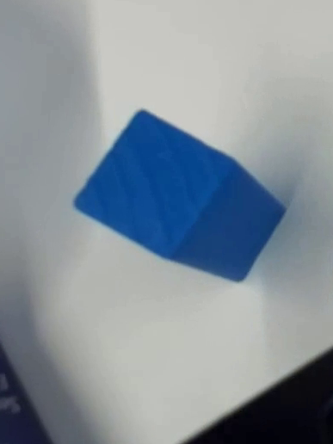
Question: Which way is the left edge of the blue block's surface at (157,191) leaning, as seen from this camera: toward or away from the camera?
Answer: away from the camera

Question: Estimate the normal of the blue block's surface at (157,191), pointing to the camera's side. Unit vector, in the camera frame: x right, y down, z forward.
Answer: x=-0.35, y=-0.20, z=-0.92

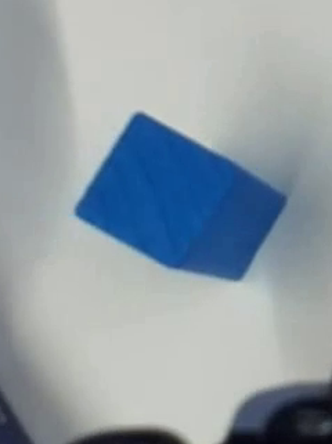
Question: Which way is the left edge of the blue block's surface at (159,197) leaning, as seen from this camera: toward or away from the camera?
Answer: away from the camera

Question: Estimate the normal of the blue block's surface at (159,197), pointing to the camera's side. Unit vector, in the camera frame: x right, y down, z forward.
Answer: x=-0.26, y=-0.11, z=-0.96

